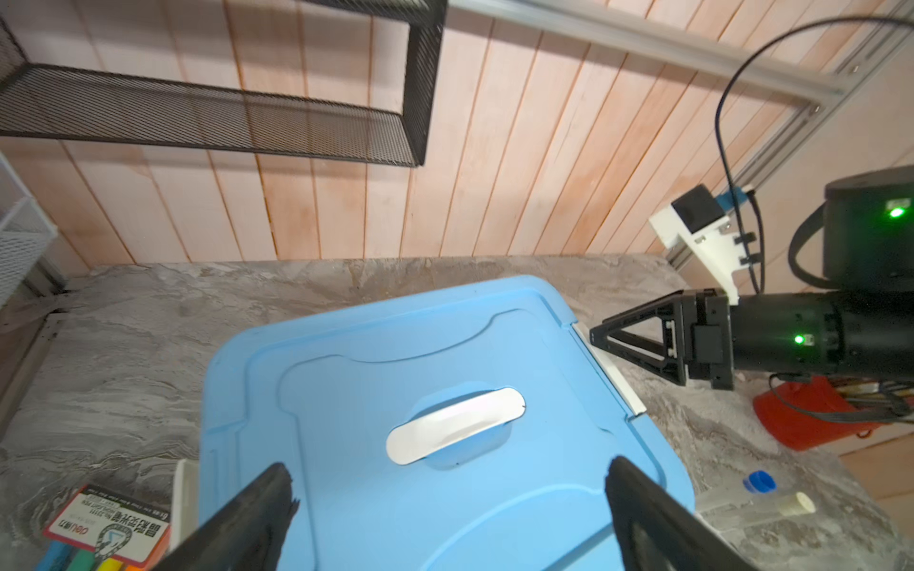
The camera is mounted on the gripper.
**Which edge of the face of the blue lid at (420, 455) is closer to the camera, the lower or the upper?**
lower

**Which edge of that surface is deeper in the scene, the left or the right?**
right

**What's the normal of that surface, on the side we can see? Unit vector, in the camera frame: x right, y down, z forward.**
x=0.24, y=-0.67, z=-0.71

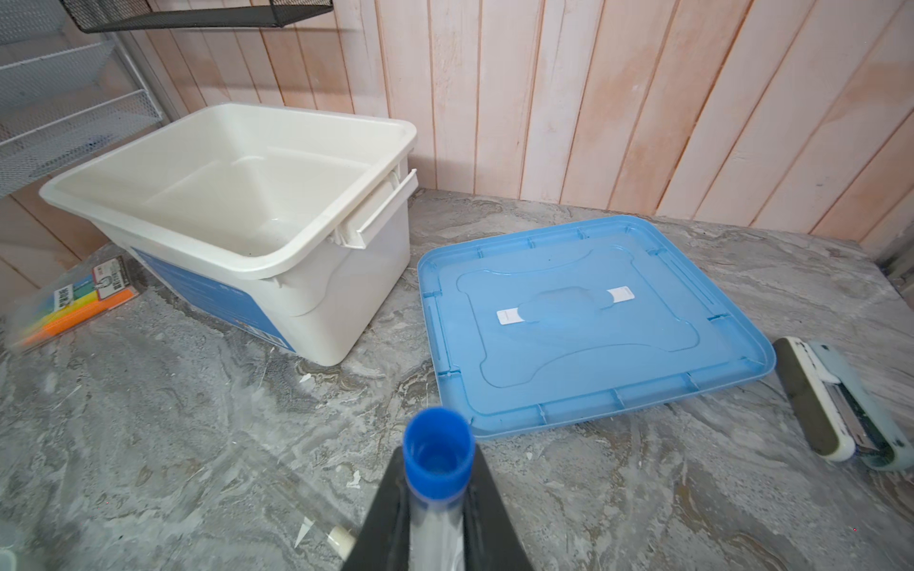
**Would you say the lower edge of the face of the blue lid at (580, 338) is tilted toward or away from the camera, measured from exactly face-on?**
toward

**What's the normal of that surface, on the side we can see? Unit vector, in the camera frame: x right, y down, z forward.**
x=-0.03, y=-0.68, z=-0.73

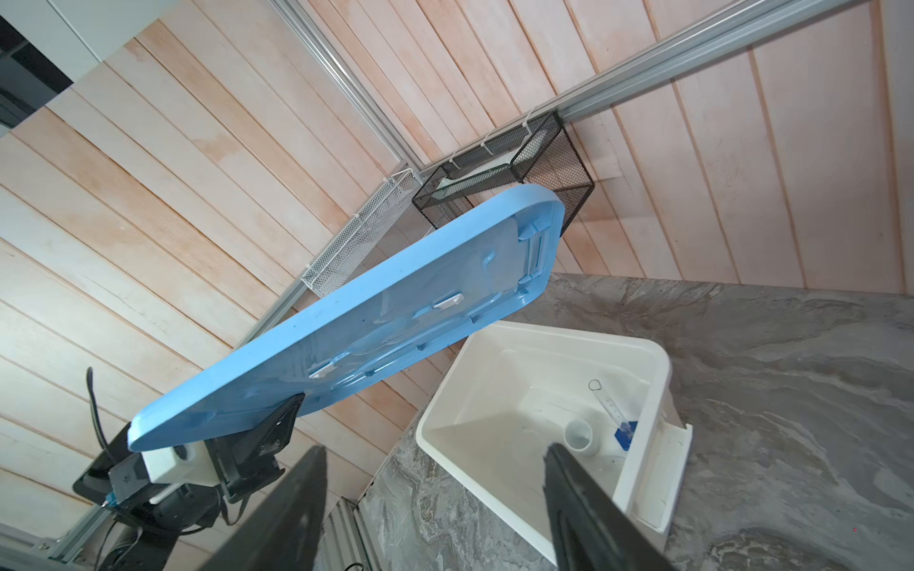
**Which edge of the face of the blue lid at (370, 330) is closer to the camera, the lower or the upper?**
upper

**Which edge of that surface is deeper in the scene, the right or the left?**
right

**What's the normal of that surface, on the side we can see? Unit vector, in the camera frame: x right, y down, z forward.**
x=0.43, y=0.85, z=-0.32

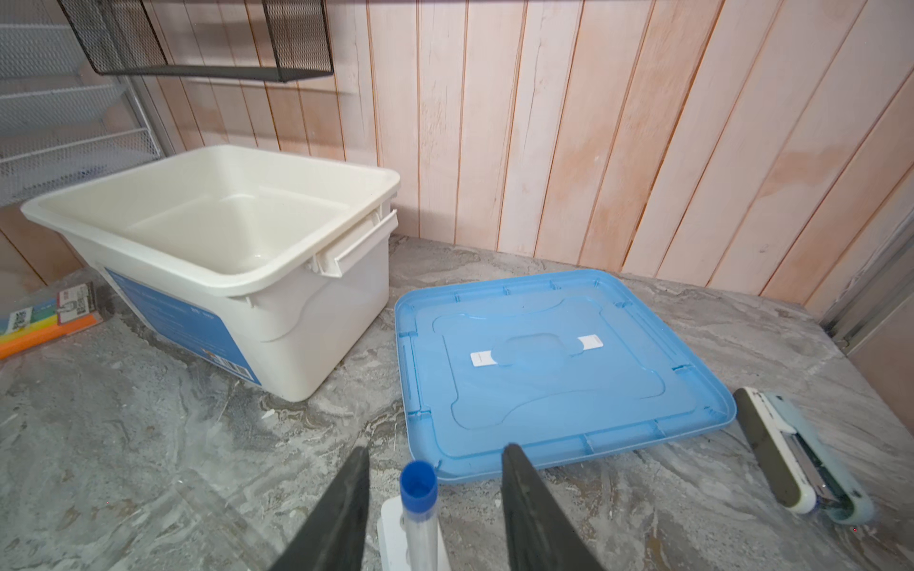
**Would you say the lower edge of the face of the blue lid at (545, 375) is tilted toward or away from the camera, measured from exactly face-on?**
toward

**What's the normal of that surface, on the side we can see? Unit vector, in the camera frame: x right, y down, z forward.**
x=0.03, y=-0.79, z=-0.61

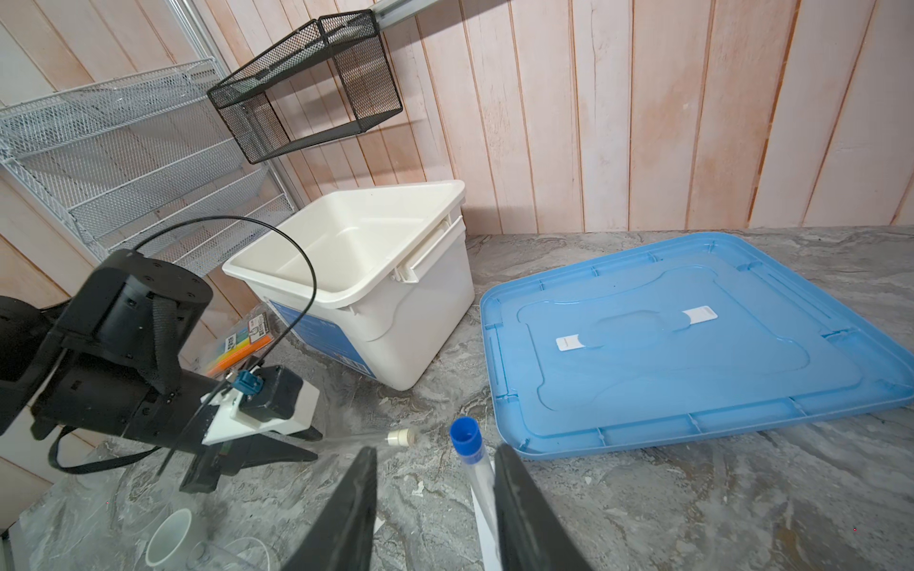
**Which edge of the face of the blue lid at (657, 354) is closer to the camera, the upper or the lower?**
lower

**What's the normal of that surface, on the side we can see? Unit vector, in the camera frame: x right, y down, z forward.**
x=-0.28, y=-0.77, z=-0.57

